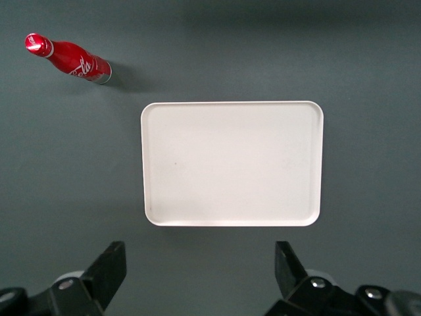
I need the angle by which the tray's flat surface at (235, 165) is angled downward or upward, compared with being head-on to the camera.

8° downward

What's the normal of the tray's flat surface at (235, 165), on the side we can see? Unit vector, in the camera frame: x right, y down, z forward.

(-0.03, 0.11, -0.99)

